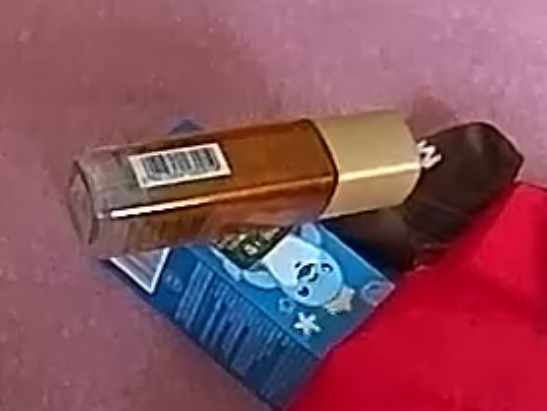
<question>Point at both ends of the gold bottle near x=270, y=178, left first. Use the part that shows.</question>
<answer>x=72, y=214 and x=469, y=144</answer>
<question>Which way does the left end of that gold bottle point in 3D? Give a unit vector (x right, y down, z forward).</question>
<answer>(-0.88, 0.17, -0.44)</answer>
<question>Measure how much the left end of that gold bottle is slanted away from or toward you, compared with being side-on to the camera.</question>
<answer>toward by 27 deg</answer>
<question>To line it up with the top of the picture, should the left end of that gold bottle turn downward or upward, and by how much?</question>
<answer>turn it up by 10 deg</answer>
